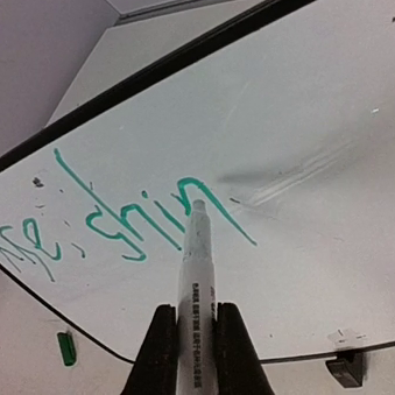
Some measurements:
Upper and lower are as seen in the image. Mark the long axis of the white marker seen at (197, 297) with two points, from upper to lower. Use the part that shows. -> (199, 200) and (195, 394)
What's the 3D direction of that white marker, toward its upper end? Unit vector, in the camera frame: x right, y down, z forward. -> [0.01, -0.45, 0.89]
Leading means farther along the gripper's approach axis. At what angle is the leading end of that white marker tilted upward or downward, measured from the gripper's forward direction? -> Down by 11 degrees.
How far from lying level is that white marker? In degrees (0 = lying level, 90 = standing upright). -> 26 degrees.
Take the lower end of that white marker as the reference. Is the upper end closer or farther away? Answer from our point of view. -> Farther away.
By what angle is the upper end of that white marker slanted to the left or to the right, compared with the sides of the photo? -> Right by 1 degree.
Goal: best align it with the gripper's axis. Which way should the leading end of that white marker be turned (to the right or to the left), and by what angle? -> Turn it left by 1 degree.
